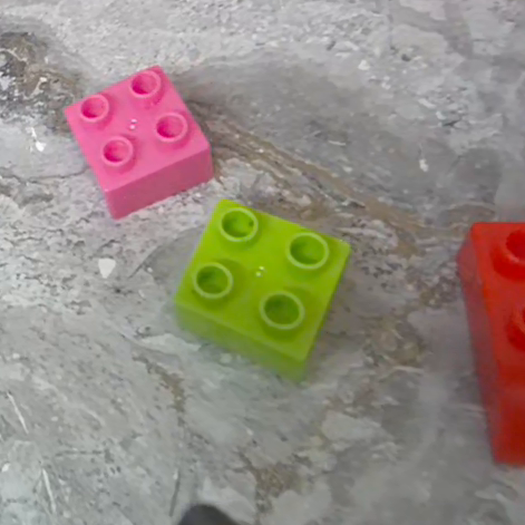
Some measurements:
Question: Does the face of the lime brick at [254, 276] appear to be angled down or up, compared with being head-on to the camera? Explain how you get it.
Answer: Normal (right, down, forward): (-0.01, -0.37, -0.93)
Result: up

